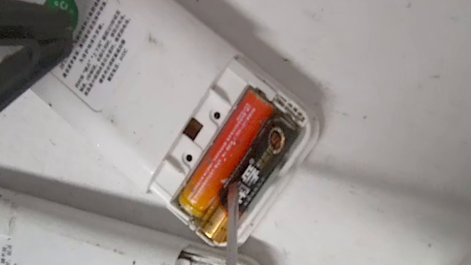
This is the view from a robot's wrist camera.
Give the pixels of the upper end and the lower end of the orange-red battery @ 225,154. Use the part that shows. 262,95 and 188,212
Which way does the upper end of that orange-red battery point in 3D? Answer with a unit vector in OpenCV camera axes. [0.56, -0.82, -0.14]
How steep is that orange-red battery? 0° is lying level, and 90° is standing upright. 0°
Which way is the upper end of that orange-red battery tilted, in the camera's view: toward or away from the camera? toward
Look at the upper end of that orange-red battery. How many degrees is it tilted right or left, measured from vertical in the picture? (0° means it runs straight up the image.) 32° right
